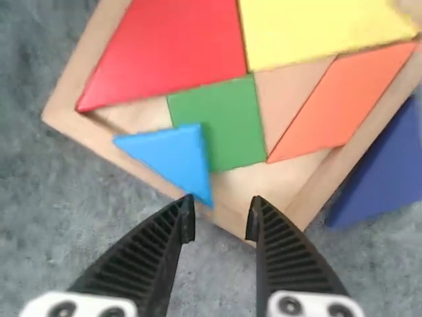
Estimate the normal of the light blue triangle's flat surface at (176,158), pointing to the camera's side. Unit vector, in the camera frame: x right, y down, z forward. (0.08, 0.24, -0.97)
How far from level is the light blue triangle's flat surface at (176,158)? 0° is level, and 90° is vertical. 0 degrees
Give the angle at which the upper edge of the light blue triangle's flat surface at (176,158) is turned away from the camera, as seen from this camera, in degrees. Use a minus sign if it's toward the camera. -14
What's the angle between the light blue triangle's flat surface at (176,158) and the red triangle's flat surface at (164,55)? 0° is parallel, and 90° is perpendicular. 1 degree
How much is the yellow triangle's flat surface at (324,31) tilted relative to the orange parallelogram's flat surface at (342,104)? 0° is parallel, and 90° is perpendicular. 1 degree
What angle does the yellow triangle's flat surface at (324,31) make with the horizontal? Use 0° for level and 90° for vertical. 2 degrees
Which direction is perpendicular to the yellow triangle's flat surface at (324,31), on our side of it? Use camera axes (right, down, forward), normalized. (0.07, 0.20, -0.98)
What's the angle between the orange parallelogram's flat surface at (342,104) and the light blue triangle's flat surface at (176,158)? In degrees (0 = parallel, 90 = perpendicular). 2 degrees
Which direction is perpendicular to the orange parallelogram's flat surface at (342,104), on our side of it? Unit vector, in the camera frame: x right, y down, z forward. (0.06, 0.22, -0.97)
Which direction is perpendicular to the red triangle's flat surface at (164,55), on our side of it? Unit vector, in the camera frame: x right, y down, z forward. (0.09, 0.25, -0.96)
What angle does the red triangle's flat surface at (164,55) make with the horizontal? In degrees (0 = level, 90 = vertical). 1 degree
